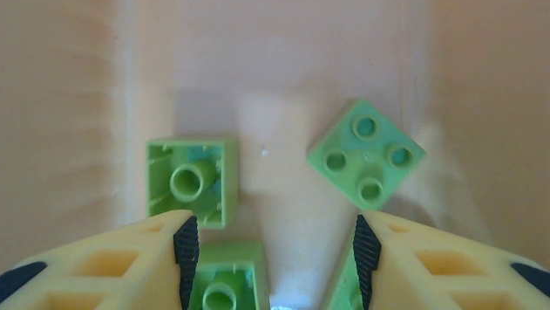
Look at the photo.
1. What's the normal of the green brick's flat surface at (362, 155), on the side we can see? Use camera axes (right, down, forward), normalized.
[-0.09, 0.10, -0.99]
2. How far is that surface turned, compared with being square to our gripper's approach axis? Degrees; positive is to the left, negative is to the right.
6
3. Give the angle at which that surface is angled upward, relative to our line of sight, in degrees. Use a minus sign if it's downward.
-6
